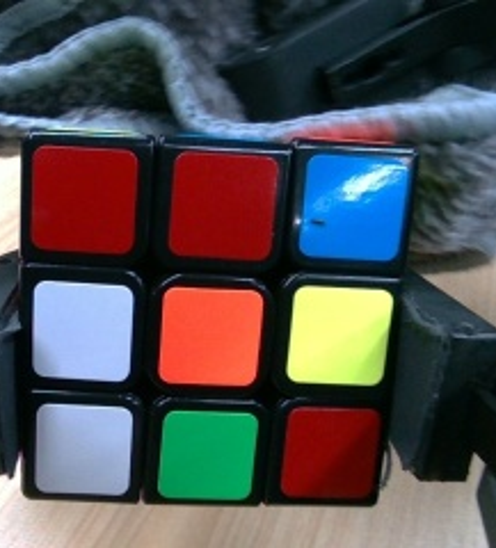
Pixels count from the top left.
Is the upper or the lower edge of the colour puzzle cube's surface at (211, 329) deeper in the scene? The lower edge.
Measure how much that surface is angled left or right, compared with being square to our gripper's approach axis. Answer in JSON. {"direction": "left", "degrees": 1}
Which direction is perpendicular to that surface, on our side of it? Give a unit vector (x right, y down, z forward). [0.19, 0.15, -0.97]
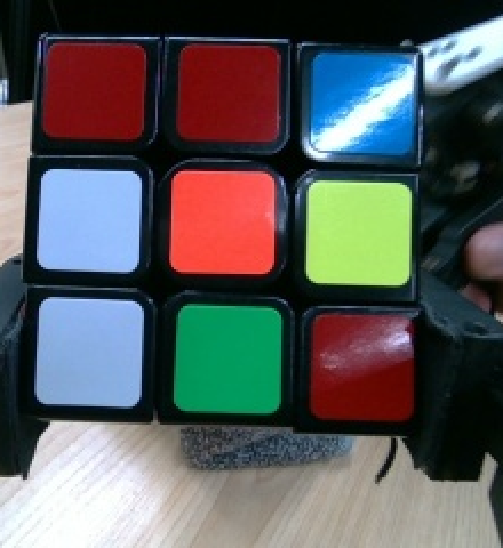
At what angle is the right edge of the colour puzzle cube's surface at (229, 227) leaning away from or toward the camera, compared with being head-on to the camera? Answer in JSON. {"direction": "away", "degrees": 6}
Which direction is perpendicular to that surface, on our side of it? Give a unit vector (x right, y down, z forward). [0.14, -0.02, -0.99]
